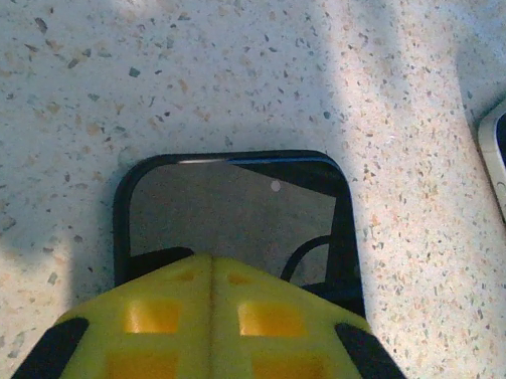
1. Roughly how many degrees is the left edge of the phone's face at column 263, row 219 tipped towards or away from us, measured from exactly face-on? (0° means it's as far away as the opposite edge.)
38° towards us
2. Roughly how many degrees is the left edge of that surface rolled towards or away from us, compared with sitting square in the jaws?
30° towards us
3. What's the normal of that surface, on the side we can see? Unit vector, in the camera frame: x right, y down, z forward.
x=0.59, y=0.03, z=-0.81
